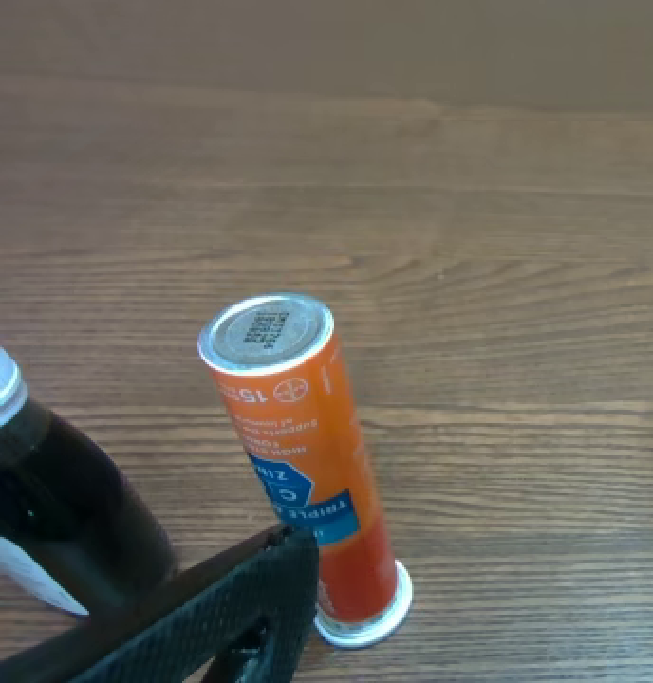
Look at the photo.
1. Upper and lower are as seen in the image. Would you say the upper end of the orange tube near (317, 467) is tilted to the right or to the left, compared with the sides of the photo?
to the left
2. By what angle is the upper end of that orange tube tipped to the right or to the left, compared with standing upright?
2° to the left
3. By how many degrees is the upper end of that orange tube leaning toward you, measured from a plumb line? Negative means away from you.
-2
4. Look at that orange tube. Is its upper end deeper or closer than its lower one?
closer
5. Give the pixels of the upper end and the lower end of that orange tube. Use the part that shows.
(248, 298) and (388, 636)
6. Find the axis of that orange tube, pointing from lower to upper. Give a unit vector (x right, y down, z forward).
x=-0.22, y=-0.75, z=-0.63
